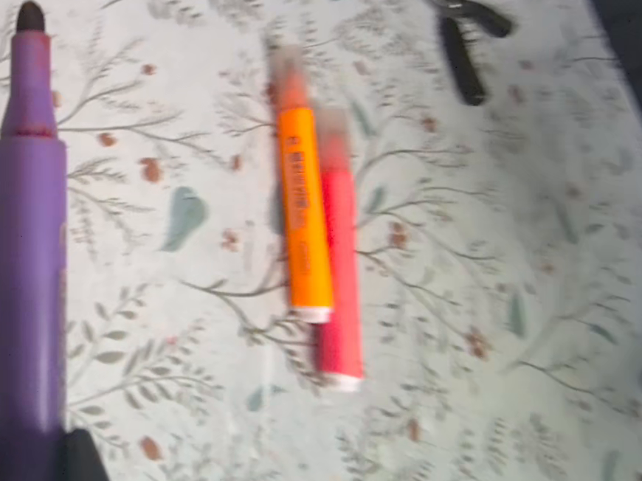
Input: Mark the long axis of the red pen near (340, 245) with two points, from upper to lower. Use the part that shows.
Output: (333, 108) and (348, 392)
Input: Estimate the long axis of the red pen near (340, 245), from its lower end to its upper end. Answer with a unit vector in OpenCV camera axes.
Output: x=-0.01, y=-0.95, z=0.31
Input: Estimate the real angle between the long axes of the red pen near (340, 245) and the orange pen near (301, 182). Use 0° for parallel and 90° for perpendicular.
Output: 7°.
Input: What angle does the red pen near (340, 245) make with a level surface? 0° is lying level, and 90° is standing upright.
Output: 1°.
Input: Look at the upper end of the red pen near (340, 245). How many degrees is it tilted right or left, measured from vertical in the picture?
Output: 3° left.
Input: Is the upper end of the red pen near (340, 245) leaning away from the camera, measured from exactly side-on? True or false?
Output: True.
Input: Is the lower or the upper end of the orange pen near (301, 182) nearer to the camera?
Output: Lower.
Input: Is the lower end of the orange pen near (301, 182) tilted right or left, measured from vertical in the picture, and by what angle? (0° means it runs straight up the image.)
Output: 6° right.
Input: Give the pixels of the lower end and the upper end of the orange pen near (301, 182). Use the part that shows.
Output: (315, 323) and (288, 45)
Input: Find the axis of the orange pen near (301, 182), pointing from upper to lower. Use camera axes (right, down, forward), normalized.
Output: x=0.07, y=0.98, z=-0.21
